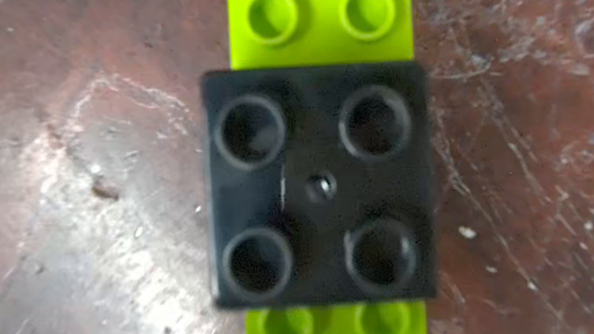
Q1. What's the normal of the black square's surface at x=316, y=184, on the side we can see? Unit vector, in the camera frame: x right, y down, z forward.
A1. (-0.13, 0.10, -0.99)

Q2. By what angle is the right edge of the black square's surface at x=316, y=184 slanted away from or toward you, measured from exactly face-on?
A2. 5° toward

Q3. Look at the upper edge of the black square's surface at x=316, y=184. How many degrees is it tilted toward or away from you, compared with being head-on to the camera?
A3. 7° toward

